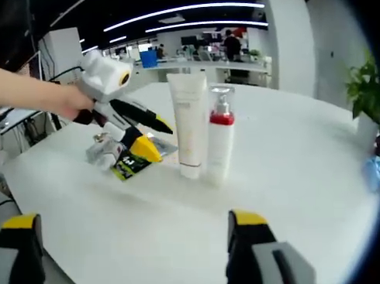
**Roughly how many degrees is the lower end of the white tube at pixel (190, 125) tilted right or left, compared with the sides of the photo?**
Right by 2°

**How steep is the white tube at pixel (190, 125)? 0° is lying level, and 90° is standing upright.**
87°

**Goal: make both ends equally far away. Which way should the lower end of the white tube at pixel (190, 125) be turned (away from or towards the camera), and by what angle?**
Turn it towards the camera by 25°

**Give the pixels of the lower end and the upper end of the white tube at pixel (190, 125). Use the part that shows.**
(189, 178) and (186, 72)

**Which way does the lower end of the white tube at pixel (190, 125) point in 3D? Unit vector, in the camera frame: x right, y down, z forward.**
[0.01, 0.88, 0.47]

